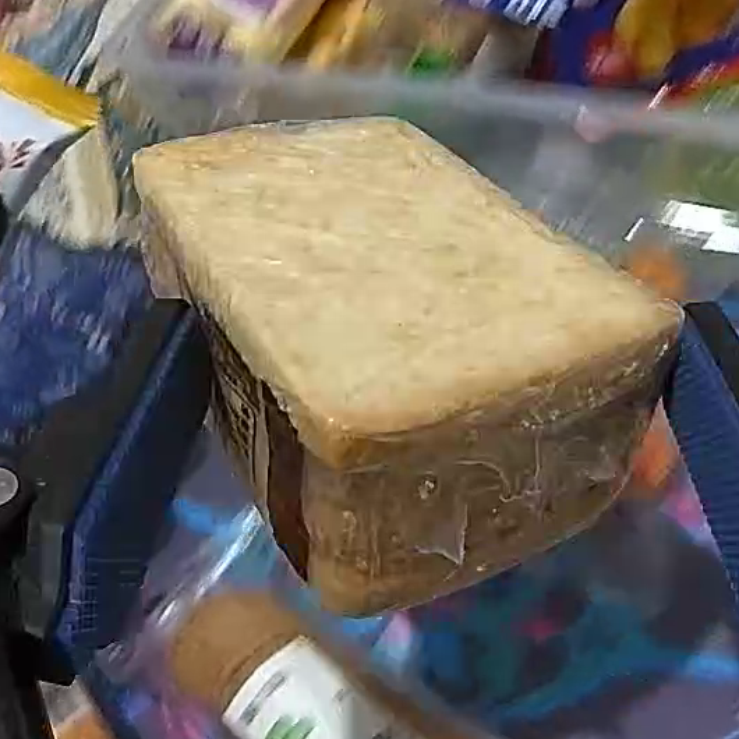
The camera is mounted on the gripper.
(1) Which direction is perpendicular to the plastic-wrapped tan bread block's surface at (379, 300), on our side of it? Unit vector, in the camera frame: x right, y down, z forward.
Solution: [0.06, -0.73, -0.68]
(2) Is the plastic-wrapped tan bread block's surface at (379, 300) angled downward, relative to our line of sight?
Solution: No.
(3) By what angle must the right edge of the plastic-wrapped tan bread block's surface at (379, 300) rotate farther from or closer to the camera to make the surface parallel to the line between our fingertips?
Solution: Turn it closer to the camera by 5°.
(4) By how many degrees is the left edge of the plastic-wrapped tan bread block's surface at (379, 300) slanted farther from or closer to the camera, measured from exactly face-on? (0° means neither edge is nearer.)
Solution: Closer by 6°.
